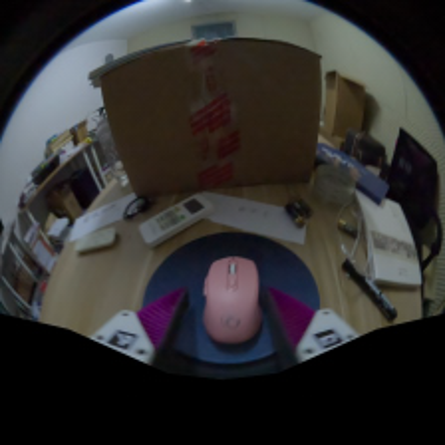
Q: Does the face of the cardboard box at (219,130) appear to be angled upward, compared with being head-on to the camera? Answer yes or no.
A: No.
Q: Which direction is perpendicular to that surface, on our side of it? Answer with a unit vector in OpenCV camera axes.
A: (0.06, 0.73, -0.68)
